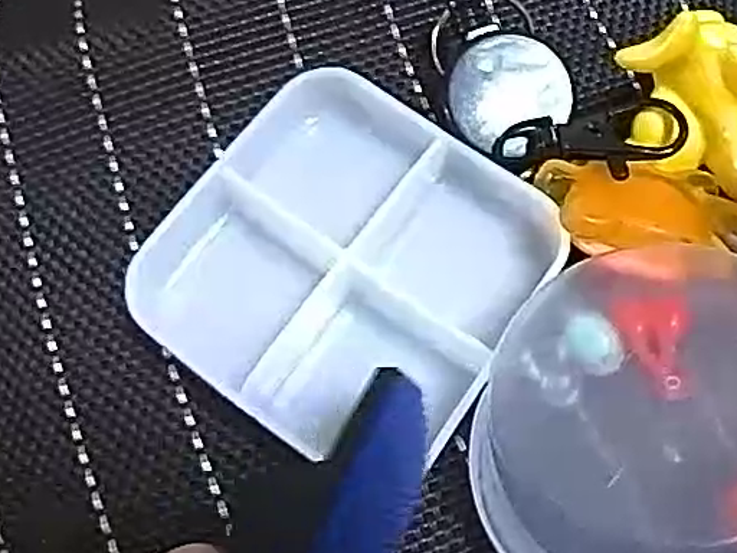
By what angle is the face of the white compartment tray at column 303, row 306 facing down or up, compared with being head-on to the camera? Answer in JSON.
{"direction": "up", "degrees": 17}
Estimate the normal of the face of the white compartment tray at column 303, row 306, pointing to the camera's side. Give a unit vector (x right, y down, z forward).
[0.05, -0.32, -0.95]
